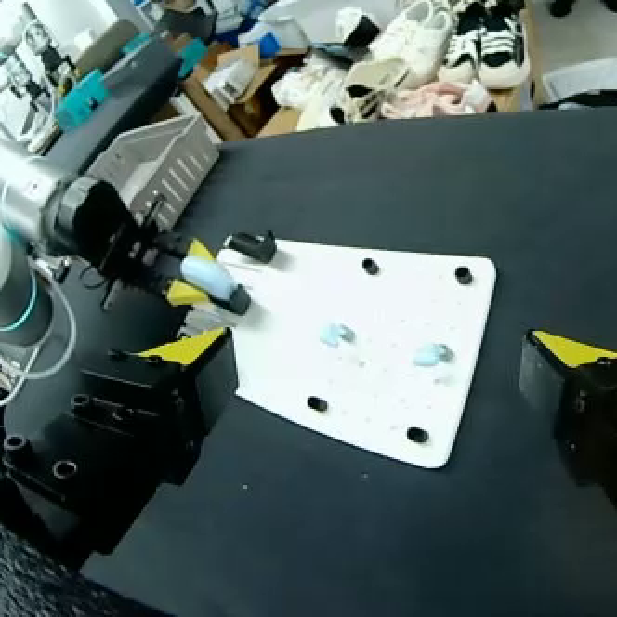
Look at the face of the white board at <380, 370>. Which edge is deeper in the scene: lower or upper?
Upper
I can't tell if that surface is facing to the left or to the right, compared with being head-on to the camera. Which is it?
Left
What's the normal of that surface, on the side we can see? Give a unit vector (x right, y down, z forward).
x=-0.51, y=-0.41, z=-0.75
